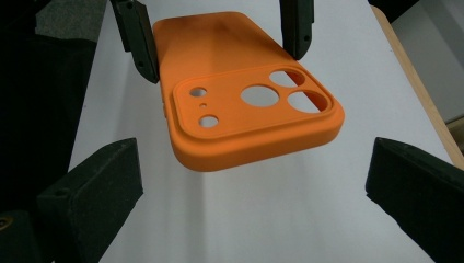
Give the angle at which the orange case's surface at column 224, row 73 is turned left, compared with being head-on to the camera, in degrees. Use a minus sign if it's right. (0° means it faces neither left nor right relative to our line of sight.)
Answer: 2
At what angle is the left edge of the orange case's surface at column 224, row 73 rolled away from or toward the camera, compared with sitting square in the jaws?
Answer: 0 degrees
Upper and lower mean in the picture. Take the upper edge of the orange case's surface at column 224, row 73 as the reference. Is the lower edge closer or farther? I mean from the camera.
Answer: closer
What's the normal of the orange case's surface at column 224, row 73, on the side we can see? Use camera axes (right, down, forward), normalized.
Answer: [0.00, -0.72, -0.69]
